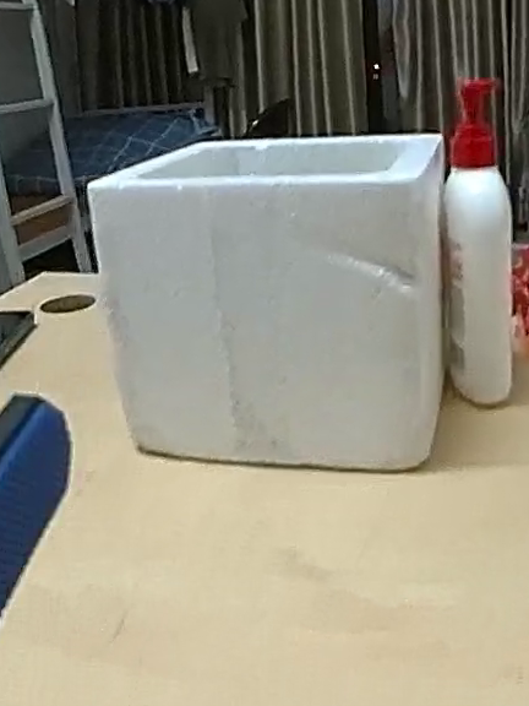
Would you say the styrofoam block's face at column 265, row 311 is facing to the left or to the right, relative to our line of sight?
to the left
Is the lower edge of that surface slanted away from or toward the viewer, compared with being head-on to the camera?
away from the viewer
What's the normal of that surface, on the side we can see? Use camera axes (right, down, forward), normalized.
x=-0.28, y=0.40, z=-0.88
